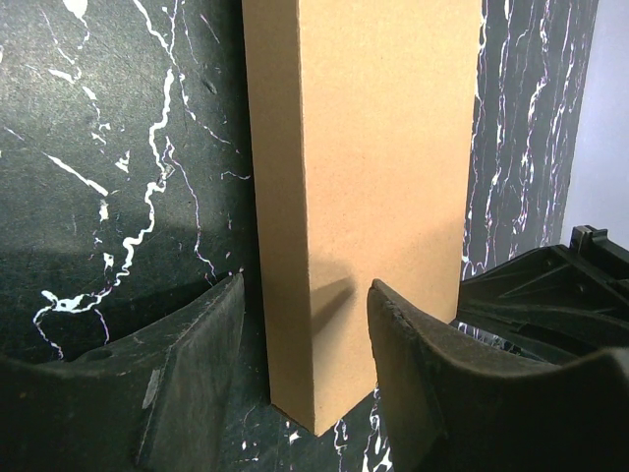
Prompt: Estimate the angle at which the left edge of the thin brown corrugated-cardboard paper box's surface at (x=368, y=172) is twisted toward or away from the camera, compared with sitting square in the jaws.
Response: Toward the camera by 46 degrees.

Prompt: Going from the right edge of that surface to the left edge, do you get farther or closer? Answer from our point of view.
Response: Closer.

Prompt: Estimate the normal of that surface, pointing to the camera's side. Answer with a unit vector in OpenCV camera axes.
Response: (0.72, 0.17, -0.67)

